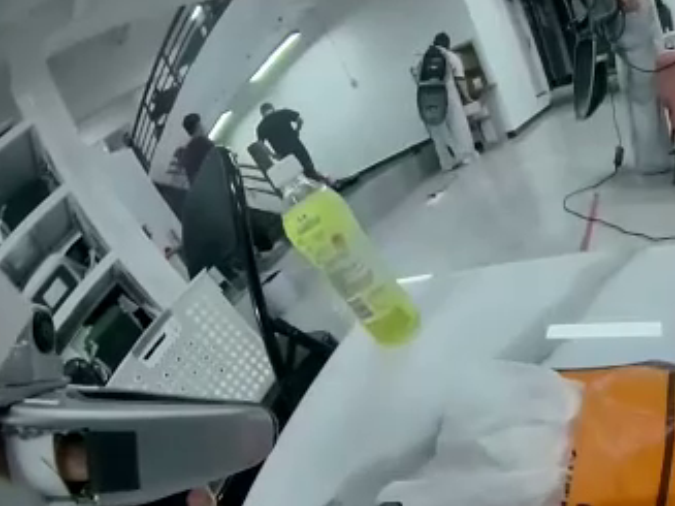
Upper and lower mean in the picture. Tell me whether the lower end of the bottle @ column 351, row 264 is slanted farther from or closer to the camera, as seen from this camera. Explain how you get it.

Ends: lower column 410, row 338; upper column 291, row 182
Axis, upper to lower (right, down, forward): [0.59, 0.78, 0.20]
Result: farther

